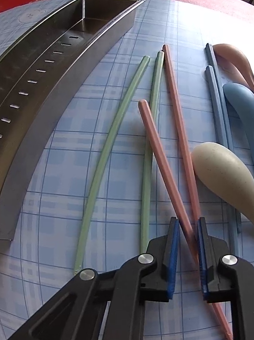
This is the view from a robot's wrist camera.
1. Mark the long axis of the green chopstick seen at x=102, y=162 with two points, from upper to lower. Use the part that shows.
x=147, y=56 and x=77, y=274
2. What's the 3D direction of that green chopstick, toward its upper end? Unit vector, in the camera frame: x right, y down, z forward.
[0.26, -0.92, 0.30]
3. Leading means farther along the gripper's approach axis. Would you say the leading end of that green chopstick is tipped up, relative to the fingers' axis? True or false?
True
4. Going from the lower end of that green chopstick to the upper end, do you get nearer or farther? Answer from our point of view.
Farther
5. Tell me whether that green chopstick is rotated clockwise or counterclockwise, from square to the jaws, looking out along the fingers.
Clockwise
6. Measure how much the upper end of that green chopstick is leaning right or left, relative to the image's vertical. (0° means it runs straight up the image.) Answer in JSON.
{"direction": "right", "degrees": 18}
